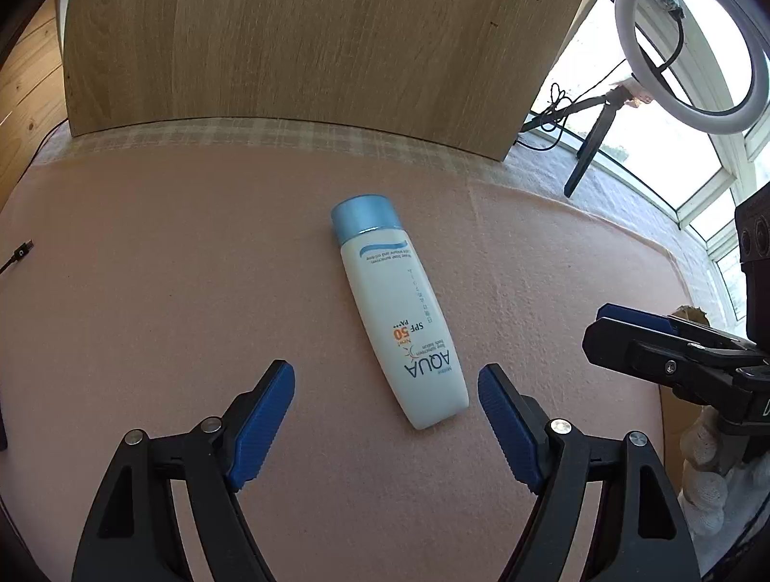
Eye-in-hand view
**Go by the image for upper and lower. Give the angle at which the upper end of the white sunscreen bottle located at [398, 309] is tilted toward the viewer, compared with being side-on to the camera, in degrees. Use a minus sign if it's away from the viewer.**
-14

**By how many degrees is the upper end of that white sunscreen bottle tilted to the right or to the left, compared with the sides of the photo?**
Left by 21 deg

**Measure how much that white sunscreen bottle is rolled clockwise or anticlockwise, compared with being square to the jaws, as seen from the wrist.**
Anticlockwise by 23 deg

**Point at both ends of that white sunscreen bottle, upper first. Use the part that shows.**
[355, 196] and [440, 422]

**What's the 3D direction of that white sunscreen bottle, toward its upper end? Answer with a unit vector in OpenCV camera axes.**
[-0.33, -0.90, 0.28]

